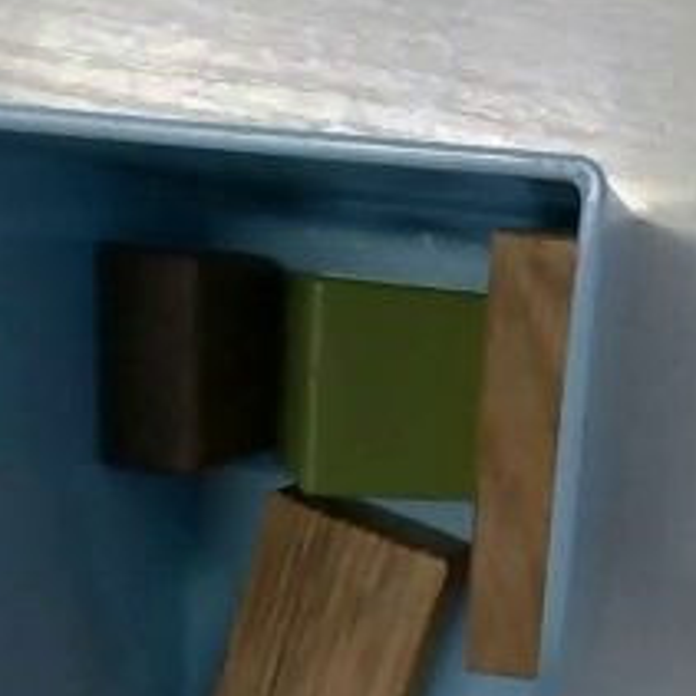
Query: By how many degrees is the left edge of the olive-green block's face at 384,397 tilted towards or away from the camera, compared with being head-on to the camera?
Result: Towards the camera by 5 degrees.
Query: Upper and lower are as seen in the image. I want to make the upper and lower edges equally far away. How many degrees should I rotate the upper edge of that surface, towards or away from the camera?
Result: Turn it away from the camera by 4 degrees.
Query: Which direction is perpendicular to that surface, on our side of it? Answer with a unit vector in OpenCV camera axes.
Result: (0.06, 0.04, -1.00)
